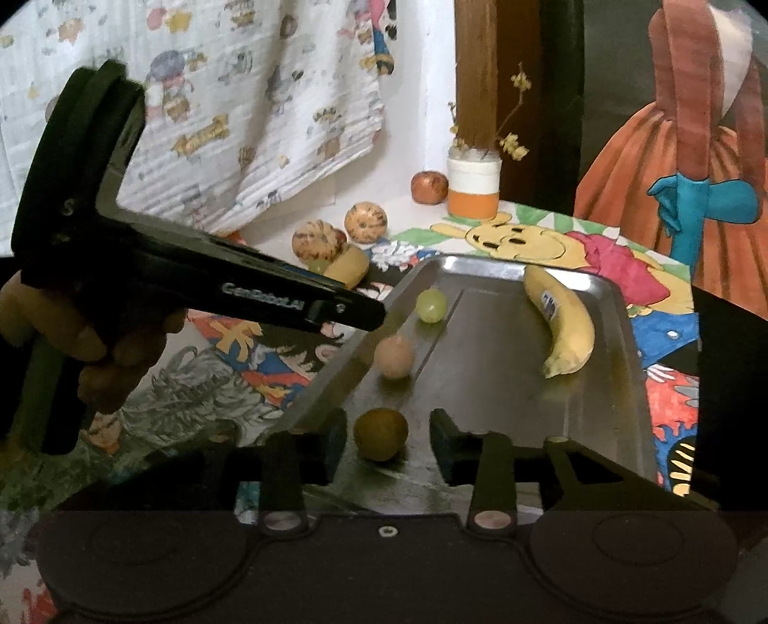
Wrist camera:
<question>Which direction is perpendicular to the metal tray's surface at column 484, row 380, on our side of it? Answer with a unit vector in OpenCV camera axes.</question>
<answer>(-0.08, -0.86, -0.51)</answer>
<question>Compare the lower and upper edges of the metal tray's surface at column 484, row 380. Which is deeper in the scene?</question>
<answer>The upper edge.</answer>
